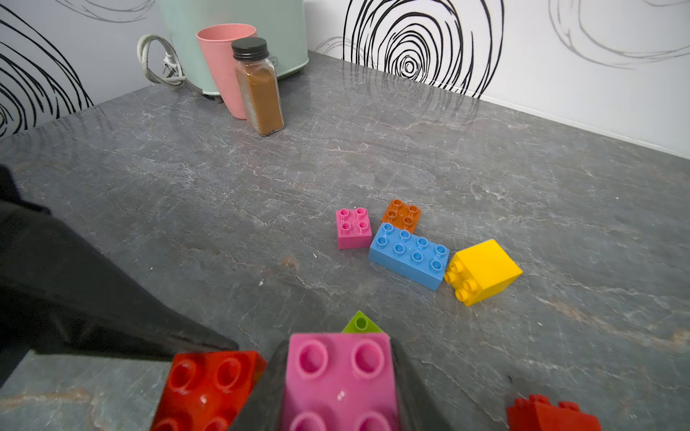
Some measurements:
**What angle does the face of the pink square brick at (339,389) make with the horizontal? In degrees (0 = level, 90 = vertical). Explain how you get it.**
Normal (right, down, forward): x=0.00, y=-0.56, z=-0.83
Up: x=0.02, y=-0.66, z=-0.75
Result: 7°

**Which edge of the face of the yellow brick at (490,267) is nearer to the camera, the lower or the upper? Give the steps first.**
Normal (right, down, forward): x=0.02, y=-0.66, z=-0.75
Result: the lower edge

